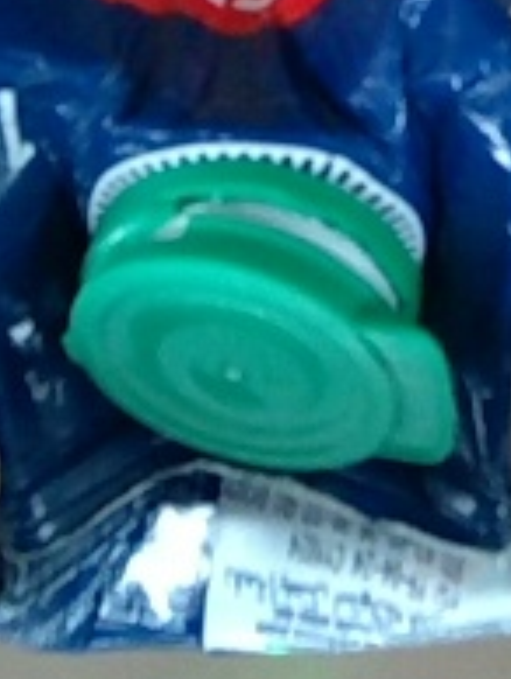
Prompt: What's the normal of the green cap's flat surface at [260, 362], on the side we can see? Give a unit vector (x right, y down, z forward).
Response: x=-0.28, y=0.79, z=-0.55

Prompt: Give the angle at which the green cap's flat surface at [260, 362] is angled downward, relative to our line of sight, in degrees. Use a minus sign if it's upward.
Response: 56

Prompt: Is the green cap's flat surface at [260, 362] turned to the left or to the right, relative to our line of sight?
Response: left

